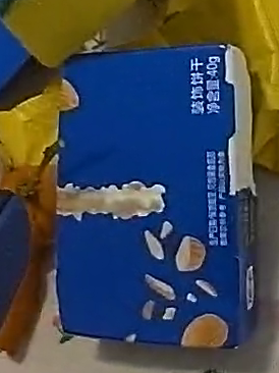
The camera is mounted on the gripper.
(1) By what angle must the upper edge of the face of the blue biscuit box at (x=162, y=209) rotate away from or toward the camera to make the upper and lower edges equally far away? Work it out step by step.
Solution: Normal (right, down, forward): (-0.41, 0.01, -0.91)
Result: Turn it away from the camera by 3°
